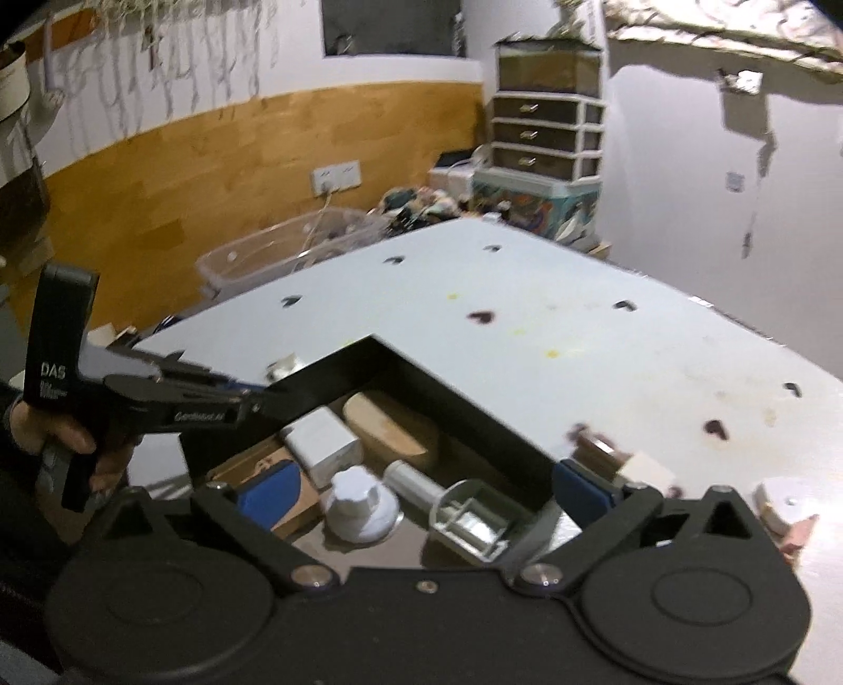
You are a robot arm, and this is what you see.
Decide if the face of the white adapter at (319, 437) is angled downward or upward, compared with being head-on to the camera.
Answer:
up
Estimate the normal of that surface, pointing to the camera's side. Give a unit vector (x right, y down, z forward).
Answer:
(-0.05, -0.82, -0.57)
